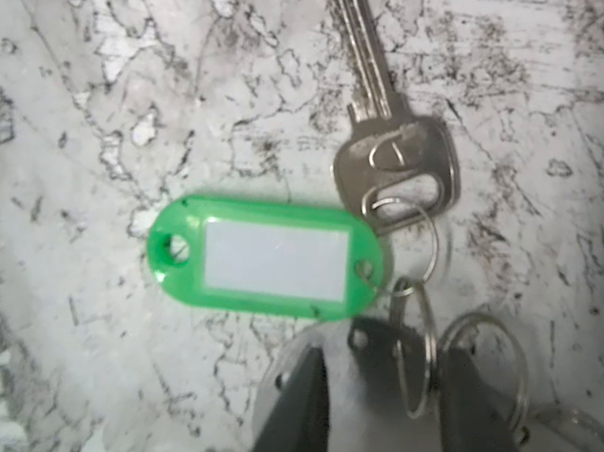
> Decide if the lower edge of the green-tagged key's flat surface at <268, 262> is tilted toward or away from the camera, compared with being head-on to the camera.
Away from the camera.
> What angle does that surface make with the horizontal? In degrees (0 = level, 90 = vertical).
3 deg.
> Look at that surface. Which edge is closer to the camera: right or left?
The right edge.
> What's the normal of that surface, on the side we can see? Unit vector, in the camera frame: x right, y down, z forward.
x=-0.16, y=0.31, z=-0.94
